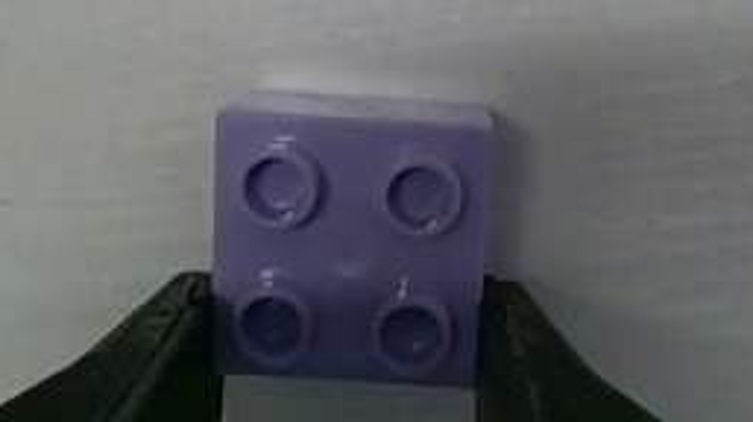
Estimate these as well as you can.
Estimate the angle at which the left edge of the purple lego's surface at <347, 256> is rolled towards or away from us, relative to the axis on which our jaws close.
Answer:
2° towards
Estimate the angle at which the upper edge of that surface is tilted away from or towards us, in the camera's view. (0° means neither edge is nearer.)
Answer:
7° towards
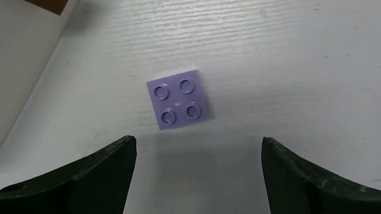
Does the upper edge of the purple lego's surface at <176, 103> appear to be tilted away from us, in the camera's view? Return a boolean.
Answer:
False
